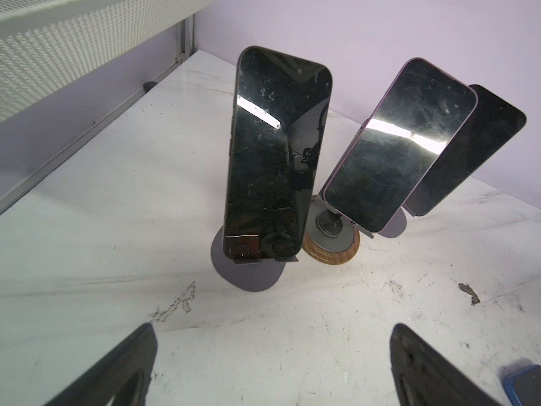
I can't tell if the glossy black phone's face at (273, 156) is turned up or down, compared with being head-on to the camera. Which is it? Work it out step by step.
Normal (right, down, forward): [0.29, 0.32, -0.90]
Result: down
